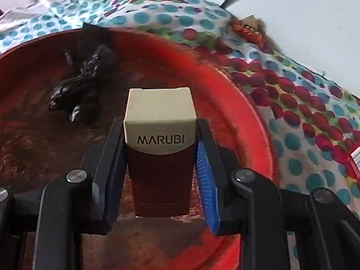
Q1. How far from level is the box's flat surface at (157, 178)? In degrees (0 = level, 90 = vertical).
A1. 72°

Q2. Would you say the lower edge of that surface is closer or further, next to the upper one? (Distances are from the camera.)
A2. Further

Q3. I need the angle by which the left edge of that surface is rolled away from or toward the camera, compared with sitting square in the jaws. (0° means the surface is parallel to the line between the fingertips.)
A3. 1° away from the camera

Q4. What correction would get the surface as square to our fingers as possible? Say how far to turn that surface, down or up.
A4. Turn it 6° up

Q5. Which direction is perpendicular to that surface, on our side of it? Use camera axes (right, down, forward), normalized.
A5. [0.05, 0.61, -0.79]

